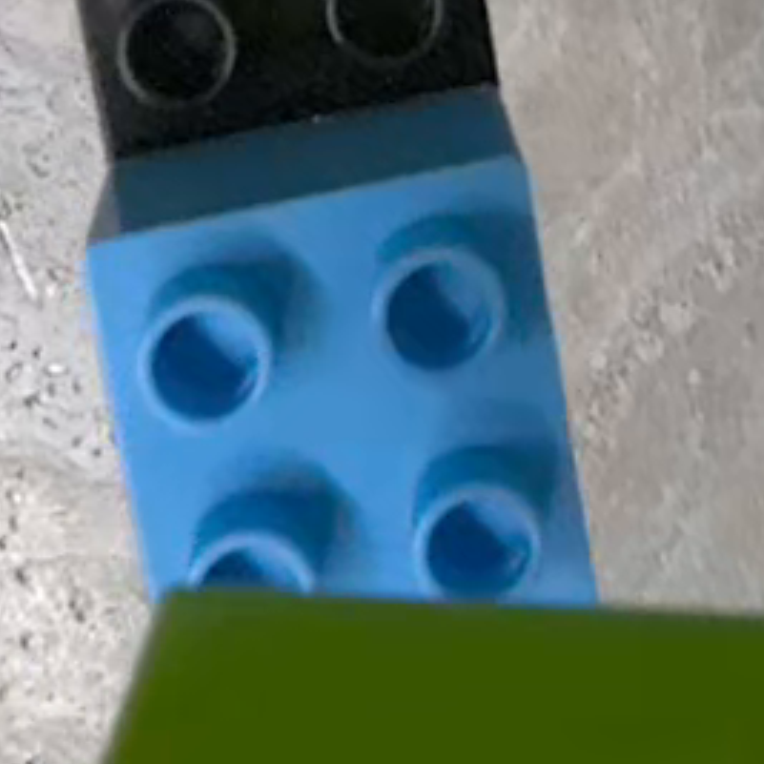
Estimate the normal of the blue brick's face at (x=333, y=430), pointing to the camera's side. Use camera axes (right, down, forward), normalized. [0.09, 0.40, -0.91]
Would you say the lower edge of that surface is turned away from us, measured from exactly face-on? yes
